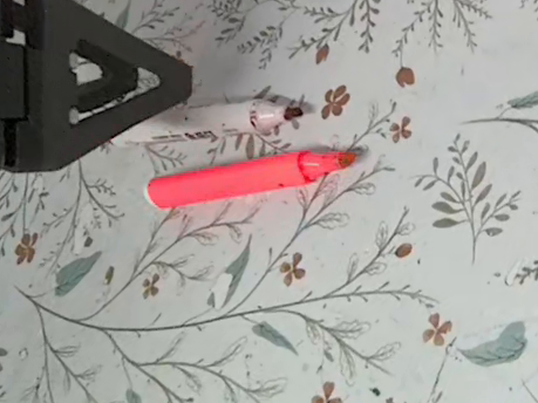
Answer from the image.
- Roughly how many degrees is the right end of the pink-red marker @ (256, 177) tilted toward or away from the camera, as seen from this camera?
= toward the camera by 41°
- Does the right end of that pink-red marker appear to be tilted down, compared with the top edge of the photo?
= nope
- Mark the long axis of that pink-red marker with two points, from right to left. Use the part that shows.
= (358, 158) and (146, 197)
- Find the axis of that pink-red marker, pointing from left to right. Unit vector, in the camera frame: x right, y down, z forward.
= (0.76, -0.13, -0.63)
